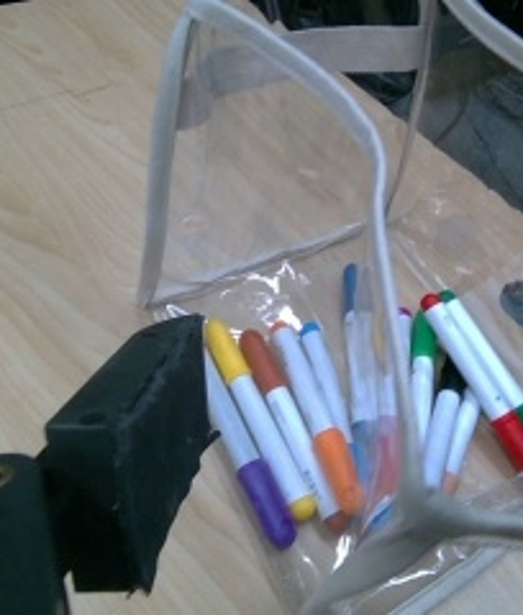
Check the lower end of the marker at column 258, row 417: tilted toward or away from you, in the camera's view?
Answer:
Toward.
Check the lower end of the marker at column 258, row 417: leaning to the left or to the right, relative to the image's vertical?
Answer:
Right.
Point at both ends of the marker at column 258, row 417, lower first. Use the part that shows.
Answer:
column 309, row 518 and column 208, row 320
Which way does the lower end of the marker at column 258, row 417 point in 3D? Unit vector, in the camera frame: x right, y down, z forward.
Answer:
(0.42, 0.76, -0.50)
